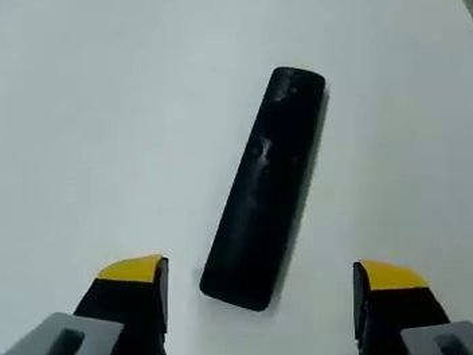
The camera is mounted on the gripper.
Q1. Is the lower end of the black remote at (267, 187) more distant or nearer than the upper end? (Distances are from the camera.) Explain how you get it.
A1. Ends: lower (230, 303); upper (302, 70)
Axis, upper to lower (right, down, forward): [-0.32, 0.92, -0.24]
Result: nearer

